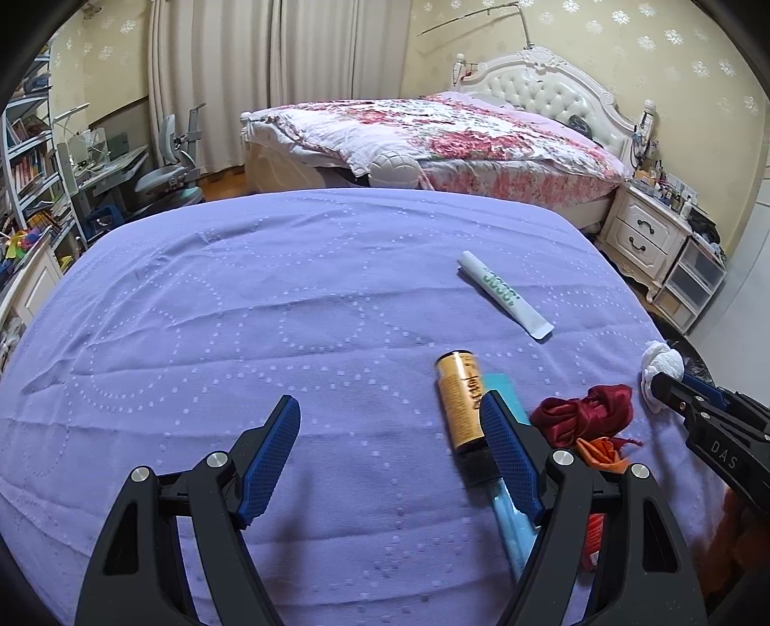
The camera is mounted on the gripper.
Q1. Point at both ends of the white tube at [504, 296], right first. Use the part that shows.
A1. [548, 338] and [459, 256]

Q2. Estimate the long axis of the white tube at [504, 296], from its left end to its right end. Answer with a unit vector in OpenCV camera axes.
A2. x=0.57, y=0.66, z=-0.49

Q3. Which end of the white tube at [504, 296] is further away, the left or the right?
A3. left

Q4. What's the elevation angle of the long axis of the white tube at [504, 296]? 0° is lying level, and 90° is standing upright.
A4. 5 degrees

